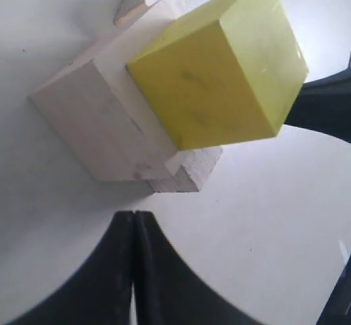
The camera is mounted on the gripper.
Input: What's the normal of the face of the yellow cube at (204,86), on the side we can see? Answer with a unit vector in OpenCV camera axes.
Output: x=-0.56, y=0.49, z=-0.67
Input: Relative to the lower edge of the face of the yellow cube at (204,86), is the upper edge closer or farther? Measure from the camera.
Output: Closer.
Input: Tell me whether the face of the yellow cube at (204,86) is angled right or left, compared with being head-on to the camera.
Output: Left.
